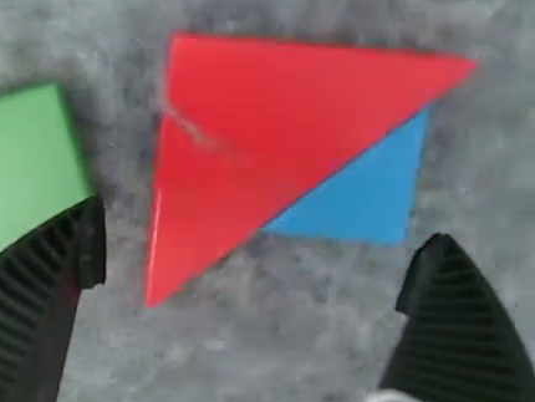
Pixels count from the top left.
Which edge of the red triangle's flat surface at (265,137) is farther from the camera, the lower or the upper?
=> The lower edge
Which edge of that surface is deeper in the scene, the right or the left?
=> The right edge
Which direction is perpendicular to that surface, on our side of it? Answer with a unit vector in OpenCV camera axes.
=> [0.14, 0.35, -0.92]
